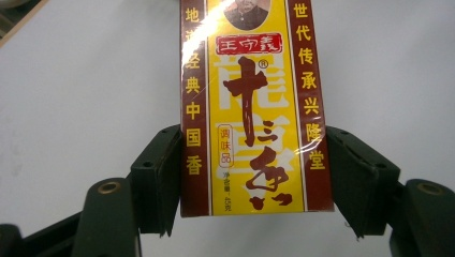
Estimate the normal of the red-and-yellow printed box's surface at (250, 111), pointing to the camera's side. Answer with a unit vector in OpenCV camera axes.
(-0.02, -0.19, -0.98)

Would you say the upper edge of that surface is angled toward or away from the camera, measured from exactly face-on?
away

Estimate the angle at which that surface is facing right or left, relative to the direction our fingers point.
left by 1°

